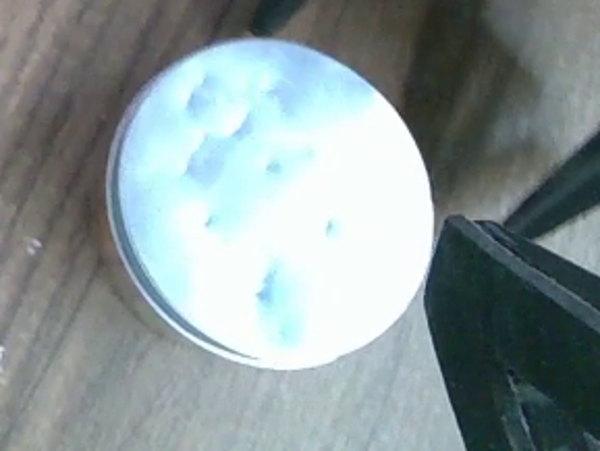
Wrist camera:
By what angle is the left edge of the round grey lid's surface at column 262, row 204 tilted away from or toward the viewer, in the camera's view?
toward by 16°
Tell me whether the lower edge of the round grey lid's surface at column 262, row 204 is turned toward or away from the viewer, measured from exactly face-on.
toward
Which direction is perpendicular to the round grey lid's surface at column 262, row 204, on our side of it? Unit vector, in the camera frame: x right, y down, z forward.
(0.32, -0.14, -0.94)
